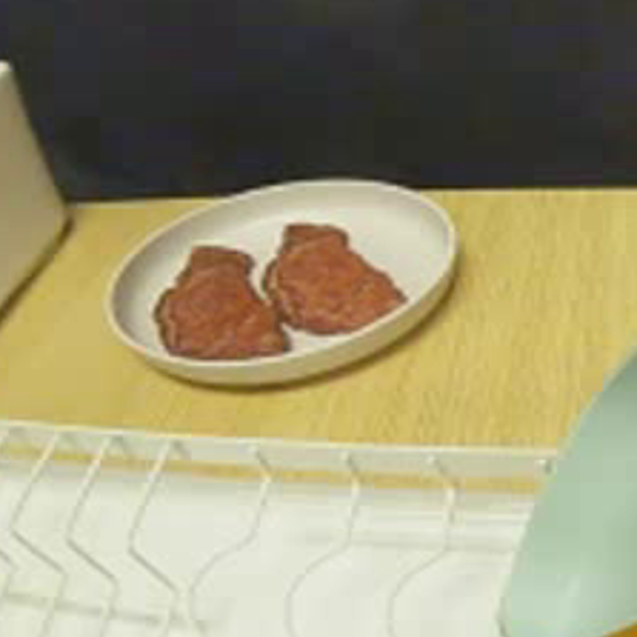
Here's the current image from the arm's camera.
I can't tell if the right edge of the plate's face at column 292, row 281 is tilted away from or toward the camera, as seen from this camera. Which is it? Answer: Toward the camera
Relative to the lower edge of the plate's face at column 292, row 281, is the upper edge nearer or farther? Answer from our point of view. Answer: Farther
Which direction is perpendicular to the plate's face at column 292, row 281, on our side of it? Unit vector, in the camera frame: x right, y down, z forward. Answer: (-0.20, -0.78, -0.60)
